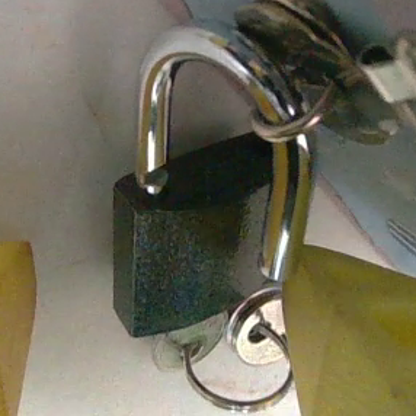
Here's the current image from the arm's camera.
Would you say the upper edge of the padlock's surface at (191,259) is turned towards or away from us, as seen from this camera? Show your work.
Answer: Normal (right, down, forward): (0.39, 0.62, -0.68)
Result: towards us
